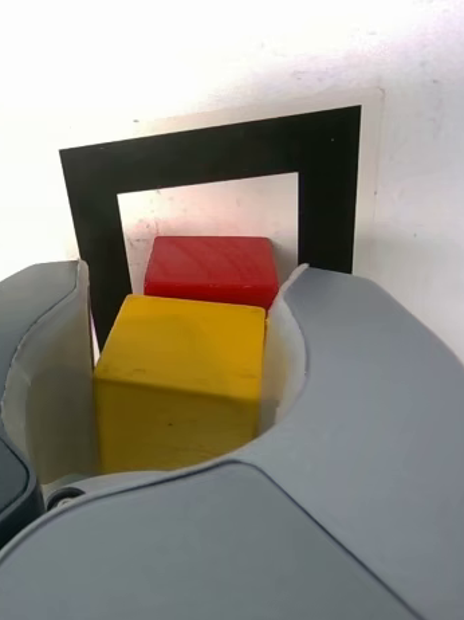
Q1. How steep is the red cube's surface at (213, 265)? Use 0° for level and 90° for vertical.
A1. 89 degrees

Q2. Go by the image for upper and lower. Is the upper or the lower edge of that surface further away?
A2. upper

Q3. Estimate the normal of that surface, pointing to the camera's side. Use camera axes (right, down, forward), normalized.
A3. (0.06, -0.86, -0.50)

